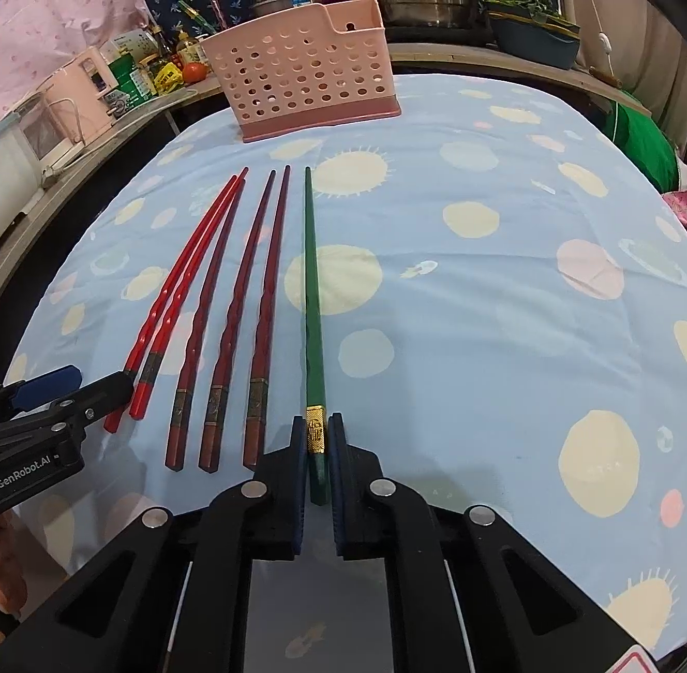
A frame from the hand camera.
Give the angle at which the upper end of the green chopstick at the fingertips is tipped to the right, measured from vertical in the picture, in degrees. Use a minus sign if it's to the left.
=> -2
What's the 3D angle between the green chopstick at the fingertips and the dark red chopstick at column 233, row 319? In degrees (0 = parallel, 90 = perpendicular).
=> 5°
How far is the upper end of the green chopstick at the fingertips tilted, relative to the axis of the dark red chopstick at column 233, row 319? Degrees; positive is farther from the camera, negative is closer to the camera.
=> 2
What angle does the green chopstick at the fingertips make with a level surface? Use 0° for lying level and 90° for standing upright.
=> 2°
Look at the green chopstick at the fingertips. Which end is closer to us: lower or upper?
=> lower
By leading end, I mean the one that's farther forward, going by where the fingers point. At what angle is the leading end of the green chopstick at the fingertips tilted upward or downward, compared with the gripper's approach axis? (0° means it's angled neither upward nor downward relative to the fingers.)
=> up by 43°
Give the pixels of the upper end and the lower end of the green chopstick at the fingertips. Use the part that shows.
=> column 308, row 167 and column 319, row 505
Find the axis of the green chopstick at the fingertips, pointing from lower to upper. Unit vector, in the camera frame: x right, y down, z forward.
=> (-0.08, -0.82, 0.56)
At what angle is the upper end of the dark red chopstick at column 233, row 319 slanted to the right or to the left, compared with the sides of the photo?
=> right by 13°
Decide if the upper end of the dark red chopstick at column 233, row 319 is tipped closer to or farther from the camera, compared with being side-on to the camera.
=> farther
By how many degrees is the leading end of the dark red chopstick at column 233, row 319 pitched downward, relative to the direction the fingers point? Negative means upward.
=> -45
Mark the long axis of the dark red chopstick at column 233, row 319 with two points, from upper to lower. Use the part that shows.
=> column 273, row 170 and column 206, row 472
